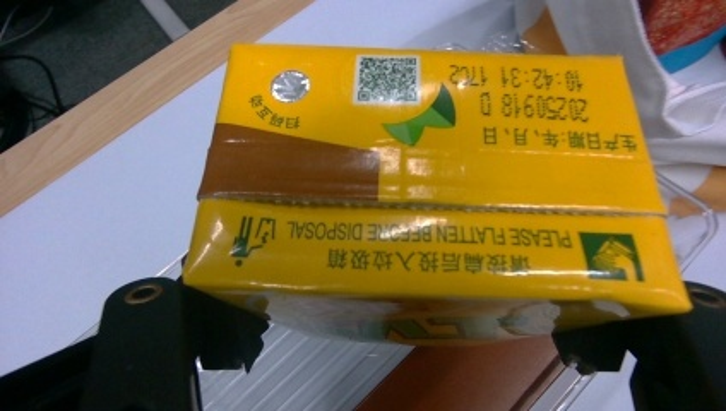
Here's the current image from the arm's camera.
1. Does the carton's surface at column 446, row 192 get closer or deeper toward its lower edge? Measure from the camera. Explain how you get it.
Normal (right, down, forward): (-0.02, -0.33, -0.94)
Result: Closer
